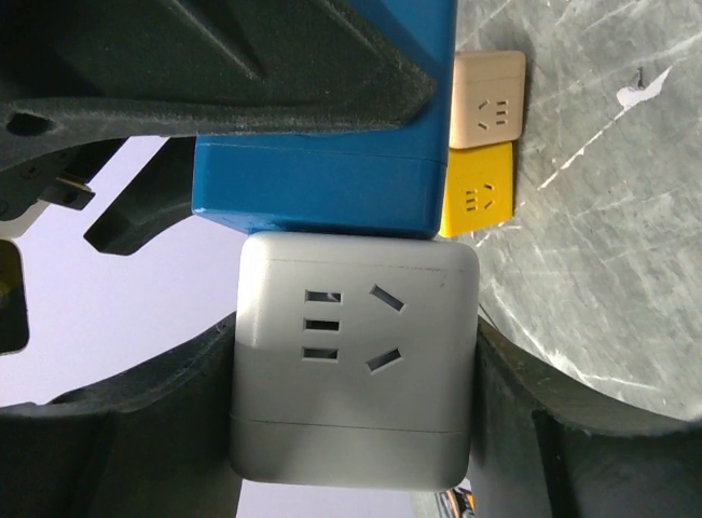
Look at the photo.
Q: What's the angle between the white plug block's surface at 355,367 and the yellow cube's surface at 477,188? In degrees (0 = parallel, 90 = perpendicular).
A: 32°
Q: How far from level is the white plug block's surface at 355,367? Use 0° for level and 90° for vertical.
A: 71°
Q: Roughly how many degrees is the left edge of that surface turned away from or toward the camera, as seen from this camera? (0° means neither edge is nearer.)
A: away by 3°
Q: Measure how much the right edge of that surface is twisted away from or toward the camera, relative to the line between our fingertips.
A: 0°
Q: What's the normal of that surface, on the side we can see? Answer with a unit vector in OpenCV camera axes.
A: [-0.06, -0.02, -1.00]
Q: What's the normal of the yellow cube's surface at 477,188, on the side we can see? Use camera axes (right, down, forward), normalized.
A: [0.30, 0.37, -0.88]
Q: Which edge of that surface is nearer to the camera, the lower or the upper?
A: upper
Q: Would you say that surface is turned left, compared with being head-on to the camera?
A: no
